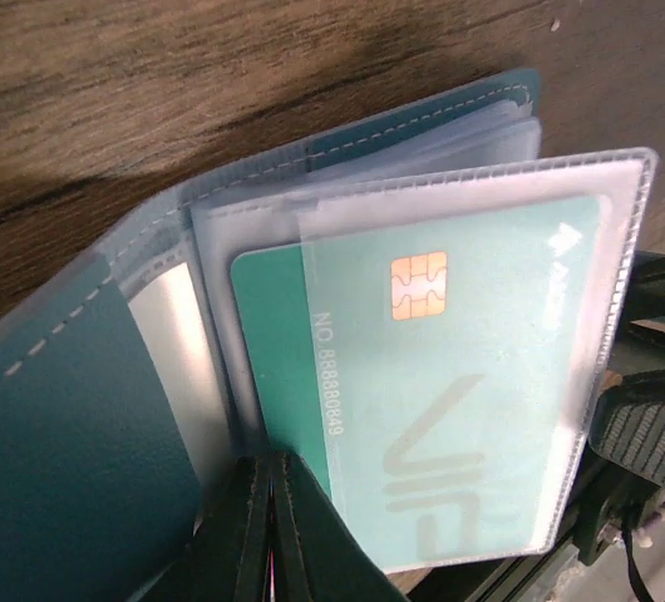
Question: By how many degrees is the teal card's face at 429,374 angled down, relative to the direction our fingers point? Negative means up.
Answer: 4

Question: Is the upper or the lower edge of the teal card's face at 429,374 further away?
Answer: lower

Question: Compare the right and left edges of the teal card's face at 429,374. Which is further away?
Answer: right

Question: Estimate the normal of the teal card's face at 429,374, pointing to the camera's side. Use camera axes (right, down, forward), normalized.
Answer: x=0.17, y=0.47, z=-0.87

